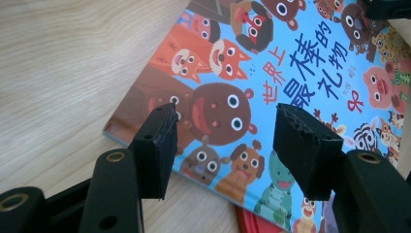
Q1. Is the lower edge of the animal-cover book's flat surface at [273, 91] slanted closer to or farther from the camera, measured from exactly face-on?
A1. Closer to the camera

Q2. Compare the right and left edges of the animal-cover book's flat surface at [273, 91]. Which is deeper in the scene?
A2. The right edge

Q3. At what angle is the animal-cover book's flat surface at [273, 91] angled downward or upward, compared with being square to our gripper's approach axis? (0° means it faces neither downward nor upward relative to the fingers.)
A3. 26° upward

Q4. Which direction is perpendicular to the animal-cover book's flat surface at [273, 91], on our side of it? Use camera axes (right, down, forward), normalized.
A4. x=0.40, y=-0.14, z=-0.91

